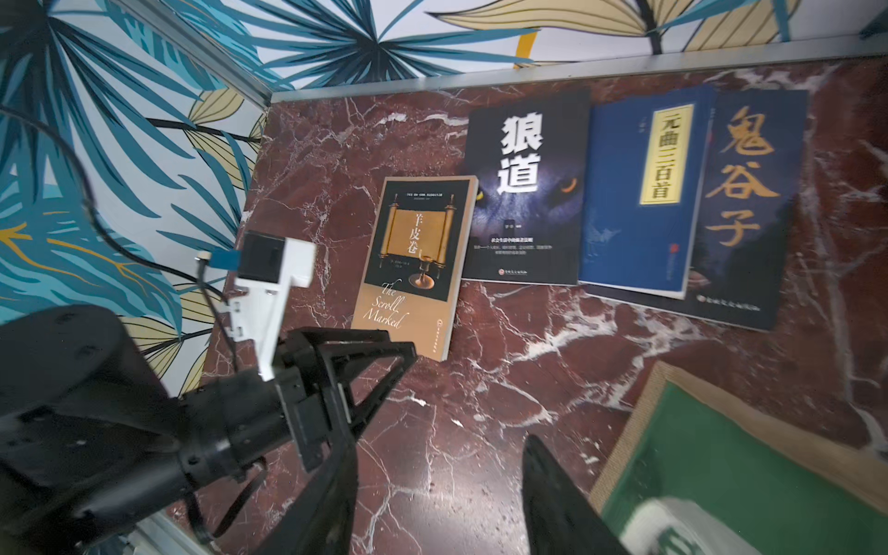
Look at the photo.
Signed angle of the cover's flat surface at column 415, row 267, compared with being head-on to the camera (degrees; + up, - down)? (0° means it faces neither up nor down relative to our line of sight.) 13
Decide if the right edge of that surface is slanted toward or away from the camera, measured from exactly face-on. toward
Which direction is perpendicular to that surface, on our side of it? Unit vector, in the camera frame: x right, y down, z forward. (-0.48, -0.16, -0.86)
